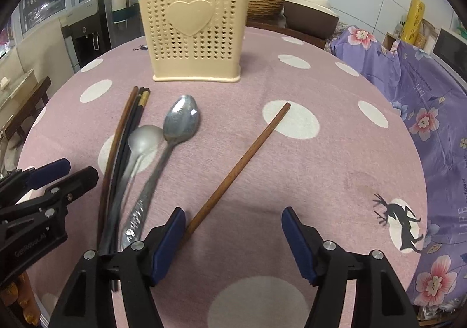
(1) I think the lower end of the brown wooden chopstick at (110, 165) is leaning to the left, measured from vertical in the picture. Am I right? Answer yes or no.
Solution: Yes.
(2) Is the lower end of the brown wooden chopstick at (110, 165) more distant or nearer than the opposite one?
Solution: Nearer.
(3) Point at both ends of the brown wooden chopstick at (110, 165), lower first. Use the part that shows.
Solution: (100, 248) and (136, 86)
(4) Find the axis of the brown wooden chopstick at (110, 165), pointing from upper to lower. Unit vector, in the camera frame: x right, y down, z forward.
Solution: x=0.16, y=0.83, z=-0.53
